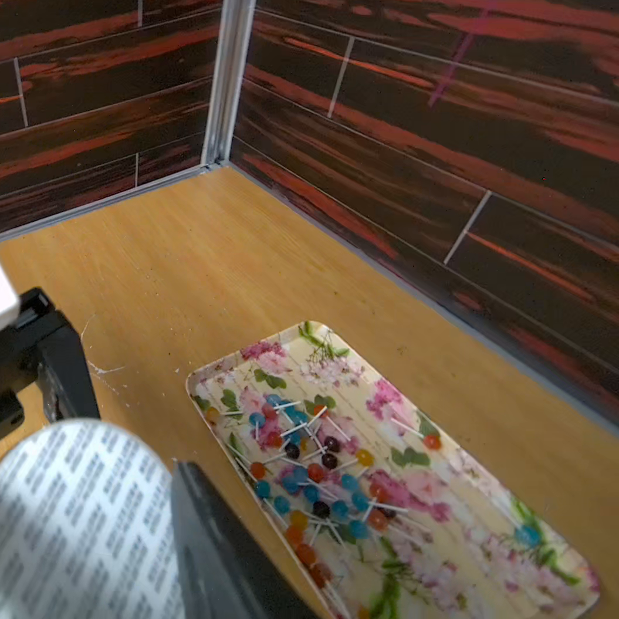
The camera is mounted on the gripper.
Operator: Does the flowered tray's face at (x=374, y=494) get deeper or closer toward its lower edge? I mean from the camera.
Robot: Closer.
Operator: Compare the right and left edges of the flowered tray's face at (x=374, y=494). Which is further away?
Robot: Right.
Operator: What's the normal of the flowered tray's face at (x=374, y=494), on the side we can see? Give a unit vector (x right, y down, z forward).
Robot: (0.26, -0.68, -0.69)
